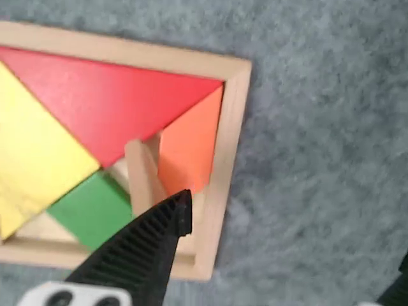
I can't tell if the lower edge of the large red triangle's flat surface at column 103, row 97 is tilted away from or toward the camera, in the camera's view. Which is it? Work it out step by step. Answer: Normal (right, down, forward): (0.01, 0.31, -0.95)
Result: away
